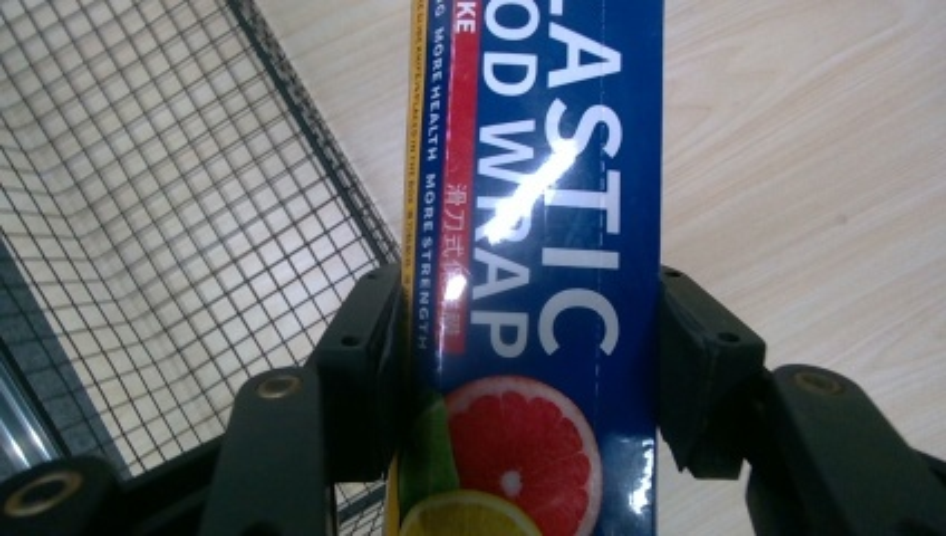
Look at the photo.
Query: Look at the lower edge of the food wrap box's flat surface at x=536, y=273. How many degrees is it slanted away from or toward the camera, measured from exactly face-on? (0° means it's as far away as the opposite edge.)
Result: 6 degrees toward
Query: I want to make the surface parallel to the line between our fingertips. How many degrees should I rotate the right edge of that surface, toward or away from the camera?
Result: Turn it 3 degrees toward the camera
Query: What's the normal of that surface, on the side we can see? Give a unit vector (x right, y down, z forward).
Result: [0.05, -0.12, -0.99]
